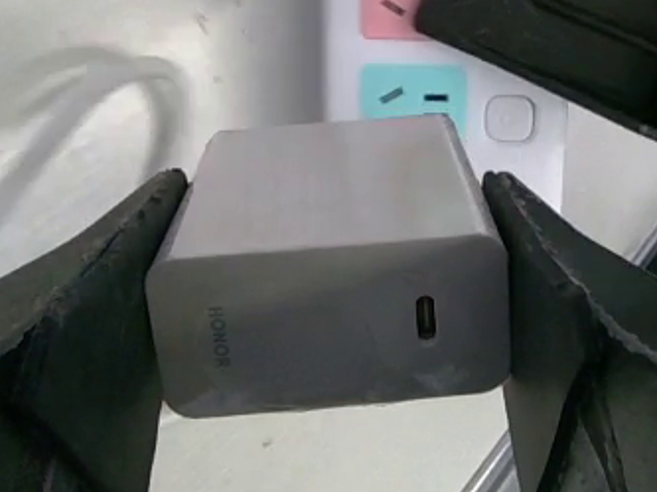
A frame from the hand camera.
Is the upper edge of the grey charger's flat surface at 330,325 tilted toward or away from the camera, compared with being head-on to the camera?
Toward.

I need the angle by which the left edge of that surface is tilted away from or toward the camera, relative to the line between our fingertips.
Toward by 3°.

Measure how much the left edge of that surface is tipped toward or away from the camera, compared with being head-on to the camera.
0°.

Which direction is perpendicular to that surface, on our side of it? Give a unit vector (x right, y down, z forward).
[-0.01, 0.39, -0.92]

